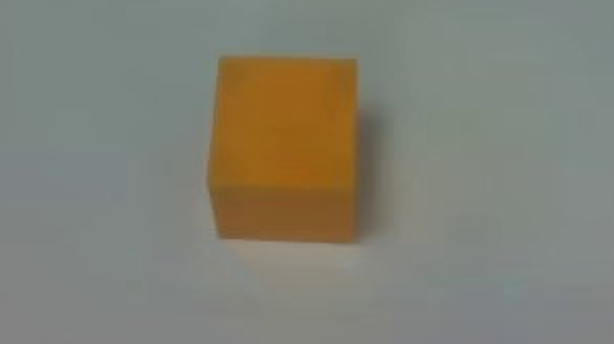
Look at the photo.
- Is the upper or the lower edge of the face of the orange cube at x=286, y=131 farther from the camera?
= upper
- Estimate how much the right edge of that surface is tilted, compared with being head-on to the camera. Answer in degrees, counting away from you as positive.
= -4
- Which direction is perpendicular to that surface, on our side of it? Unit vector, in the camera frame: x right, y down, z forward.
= (-0.05, -0.42, -0.91)
